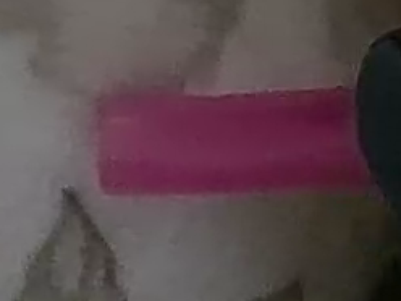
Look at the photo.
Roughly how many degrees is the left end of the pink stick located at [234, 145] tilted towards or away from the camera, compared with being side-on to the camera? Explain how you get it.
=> Ends: left [95, 142]; right [373, 142]
Axis, right to left (right, down, forward): (-0.99, -0.03, -0.10)
Result: 8 deg towards
